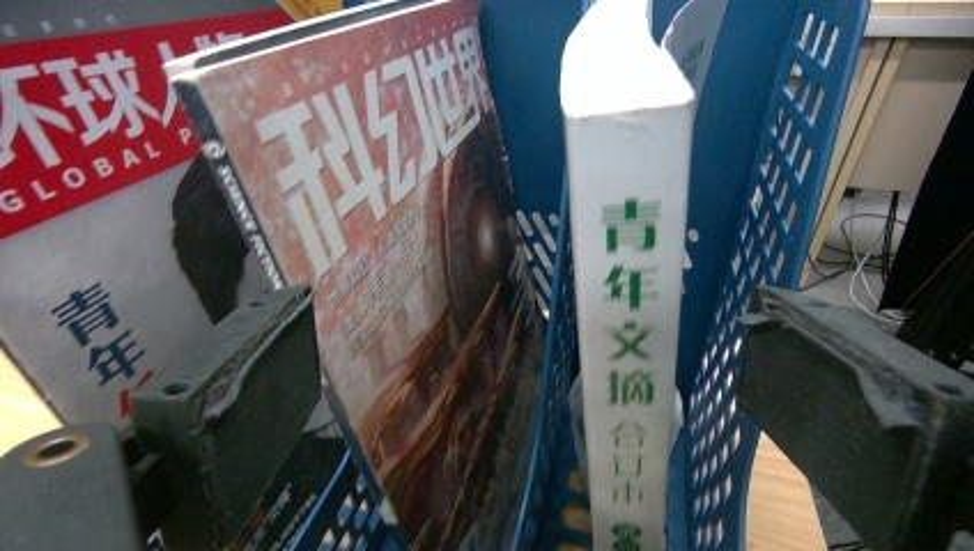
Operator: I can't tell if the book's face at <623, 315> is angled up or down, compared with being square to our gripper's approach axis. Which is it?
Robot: down
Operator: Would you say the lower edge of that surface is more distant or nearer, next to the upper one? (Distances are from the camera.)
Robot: more distant
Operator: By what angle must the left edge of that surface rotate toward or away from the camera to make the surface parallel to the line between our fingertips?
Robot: turn it toward the camera by 9°
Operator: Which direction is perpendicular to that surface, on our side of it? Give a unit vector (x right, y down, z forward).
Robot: x=-0.15, y=0.54, z=-0.83
